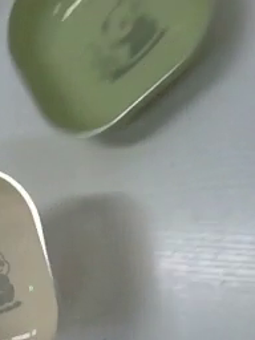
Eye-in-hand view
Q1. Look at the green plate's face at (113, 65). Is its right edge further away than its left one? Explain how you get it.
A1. Normal (right, down, forward): (-0.46, -0.21, -0.86)
Result: No.

